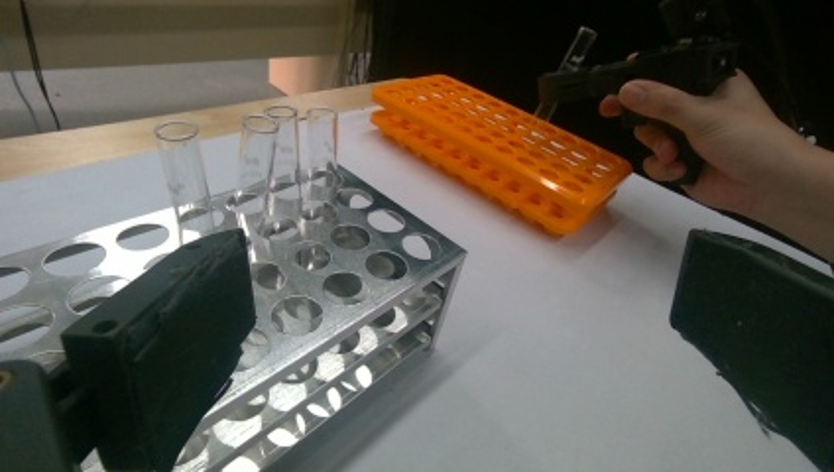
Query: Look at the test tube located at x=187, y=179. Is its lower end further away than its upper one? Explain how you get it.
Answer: Ends: lower x=198, y=234; upper x=175, y=121
Axis, upper to lower (right, down, forward): [-0.19, 0.73, 0.66]
Result: yes
